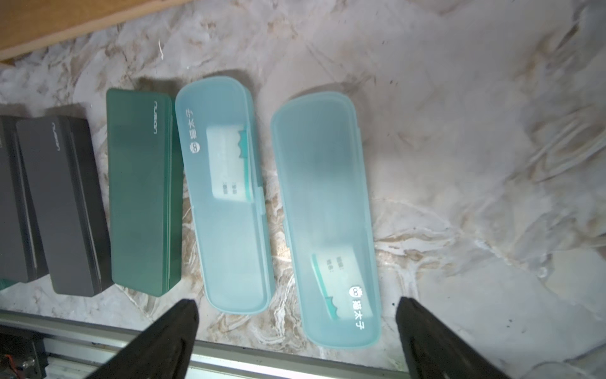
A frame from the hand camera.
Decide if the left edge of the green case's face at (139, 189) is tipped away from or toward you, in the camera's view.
Away.

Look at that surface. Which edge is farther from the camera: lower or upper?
Lower.

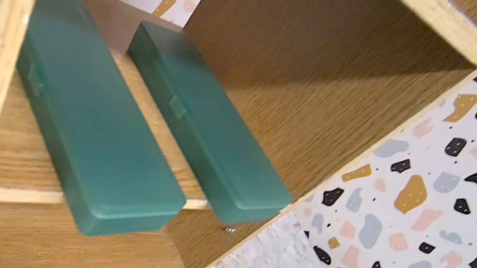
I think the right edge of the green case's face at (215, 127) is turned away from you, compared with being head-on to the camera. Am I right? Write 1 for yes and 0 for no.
1

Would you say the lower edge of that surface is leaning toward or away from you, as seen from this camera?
Toward.

